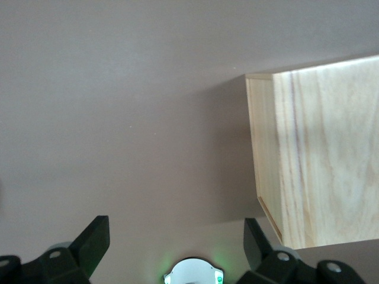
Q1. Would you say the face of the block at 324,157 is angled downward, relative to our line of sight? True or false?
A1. True.

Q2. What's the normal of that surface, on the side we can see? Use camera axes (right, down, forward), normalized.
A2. x=-0.02, y=0.28, z=-0.96

